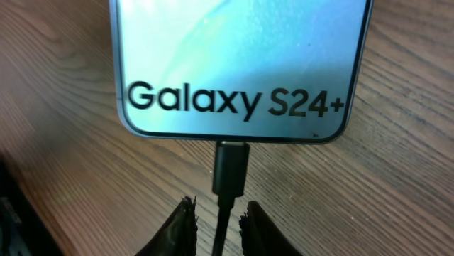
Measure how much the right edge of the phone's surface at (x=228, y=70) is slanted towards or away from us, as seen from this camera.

1 degree away

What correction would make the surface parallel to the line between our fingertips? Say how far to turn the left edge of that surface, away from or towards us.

Turn it 1 degree away from us

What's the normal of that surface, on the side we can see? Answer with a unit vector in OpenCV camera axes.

(0.01, 0.28, -0.96)

